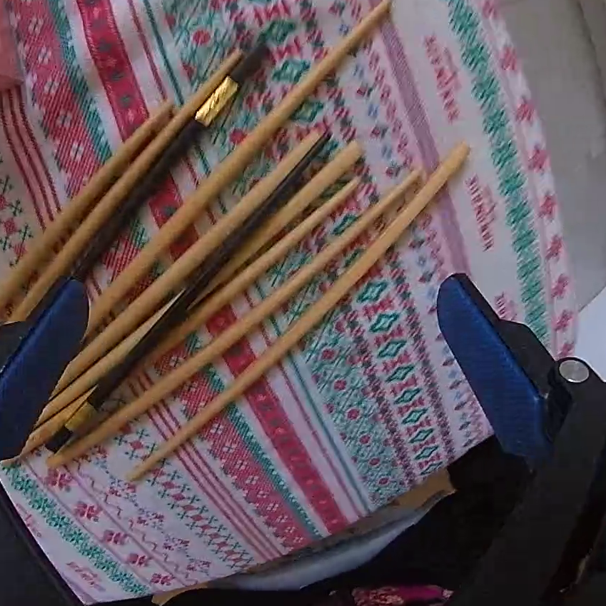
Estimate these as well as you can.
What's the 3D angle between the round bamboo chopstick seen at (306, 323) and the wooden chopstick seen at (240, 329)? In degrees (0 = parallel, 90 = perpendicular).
6 degrees.

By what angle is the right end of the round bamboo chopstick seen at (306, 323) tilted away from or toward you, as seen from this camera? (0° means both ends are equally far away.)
7 degrees toward me.

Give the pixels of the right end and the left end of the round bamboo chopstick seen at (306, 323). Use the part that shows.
(466, 145) and (127, 479)

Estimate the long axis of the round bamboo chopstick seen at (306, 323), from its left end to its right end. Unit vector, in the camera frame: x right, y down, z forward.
(0.70, -0.71, -0.06)

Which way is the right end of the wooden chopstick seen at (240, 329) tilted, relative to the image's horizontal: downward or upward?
Upward.

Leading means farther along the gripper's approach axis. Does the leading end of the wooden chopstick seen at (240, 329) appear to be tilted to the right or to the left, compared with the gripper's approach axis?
To the right.

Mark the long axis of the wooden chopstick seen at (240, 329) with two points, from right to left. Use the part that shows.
(419, 171) and (49, 466)

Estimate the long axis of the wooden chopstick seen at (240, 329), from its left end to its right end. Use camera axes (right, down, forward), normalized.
(0.76, -0.65, -0.01)

